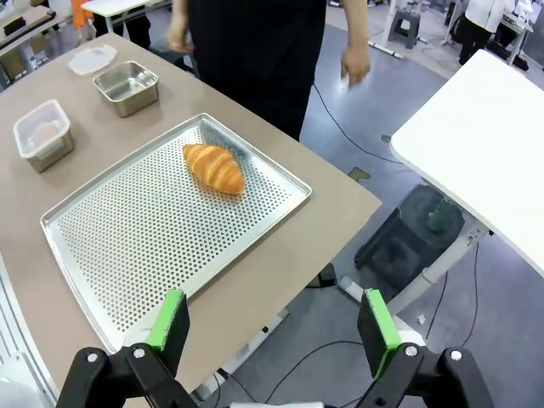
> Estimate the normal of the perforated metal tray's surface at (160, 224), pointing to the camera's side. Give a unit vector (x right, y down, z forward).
(0.05, -0.60, -0.80)
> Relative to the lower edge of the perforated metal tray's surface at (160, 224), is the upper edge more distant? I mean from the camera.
yes
